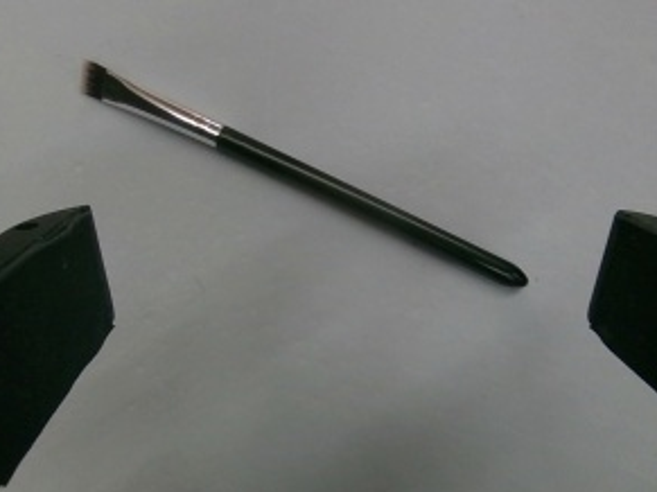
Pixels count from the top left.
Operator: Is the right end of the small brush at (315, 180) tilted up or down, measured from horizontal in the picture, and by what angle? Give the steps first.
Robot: Ends: right (528, 280); left (82, 73)
Result: 25° down
